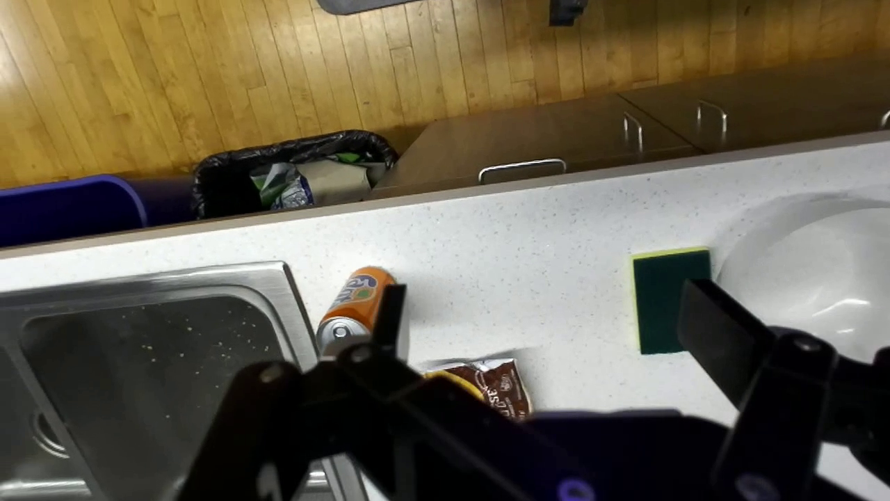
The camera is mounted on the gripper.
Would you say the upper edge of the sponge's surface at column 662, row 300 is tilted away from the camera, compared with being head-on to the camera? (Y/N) N
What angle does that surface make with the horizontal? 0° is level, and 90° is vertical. 3 deg
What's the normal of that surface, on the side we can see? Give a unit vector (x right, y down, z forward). [-0.10, 0.37, -0.92]
